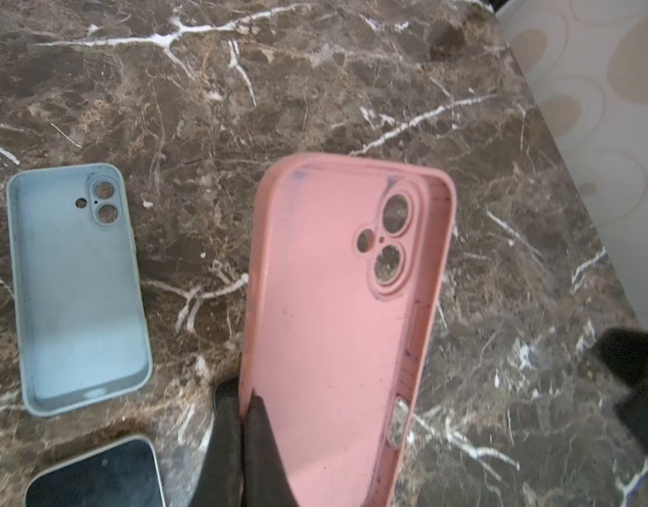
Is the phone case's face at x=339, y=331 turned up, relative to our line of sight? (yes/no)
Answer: no
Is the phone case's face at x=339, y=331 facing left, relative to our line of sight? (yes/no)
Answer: no
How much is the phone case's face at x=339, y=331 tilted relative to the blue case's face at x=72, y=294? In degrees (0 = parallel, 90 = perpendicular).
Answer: 22°
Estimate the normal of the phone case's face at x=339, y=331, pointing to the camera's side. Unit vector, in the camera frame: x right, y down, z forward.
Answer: (0.57, 0.15, -0.81)
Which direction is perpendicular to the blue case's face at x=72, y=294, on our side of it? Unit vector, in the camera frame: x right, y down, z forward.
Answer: (0.50, -0.23, -0.84)
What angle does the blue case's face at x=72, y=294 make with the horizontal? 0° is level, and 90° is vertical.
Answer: 1°
